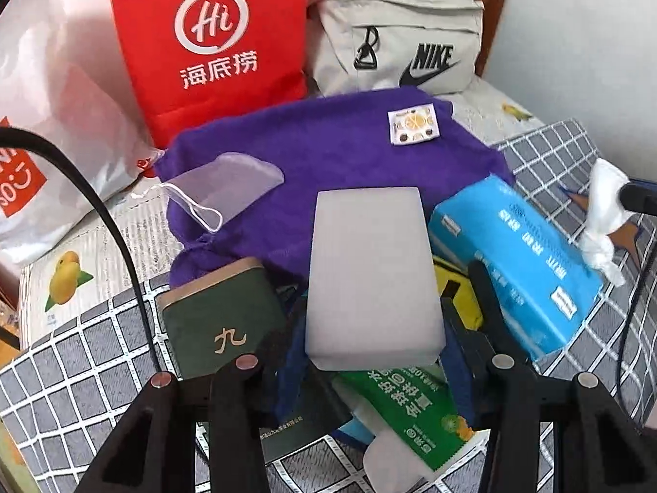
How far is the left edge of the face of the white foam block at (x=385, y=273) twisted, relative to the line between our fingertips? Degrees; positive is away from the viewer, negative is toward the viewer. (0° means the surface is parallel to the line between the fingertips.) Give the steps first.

Normal (right, down, forward): x=-0.06, y=-0.54, z=-0.84
Line between the fingertips: x=0.99, y=0.01, z=-0.14
Result: -3

